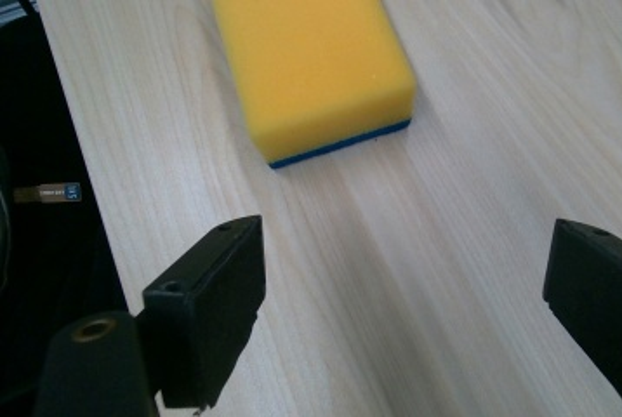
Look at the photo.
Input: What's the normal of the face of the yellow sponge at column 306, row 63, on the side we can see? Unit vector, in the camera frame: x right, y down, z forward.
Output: x=-0.14, y=-0.25, z=-0.96
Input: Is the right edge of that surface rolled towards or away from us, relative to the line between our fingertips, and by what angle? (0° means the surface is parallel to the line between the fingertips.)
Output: 0°.
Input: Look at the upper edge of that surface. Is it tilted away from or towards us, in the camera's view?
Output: Away.
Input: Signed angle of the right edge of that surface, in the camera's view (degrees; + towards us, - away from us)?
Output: 9
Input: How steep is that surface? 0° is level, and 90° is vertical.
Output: 1°.
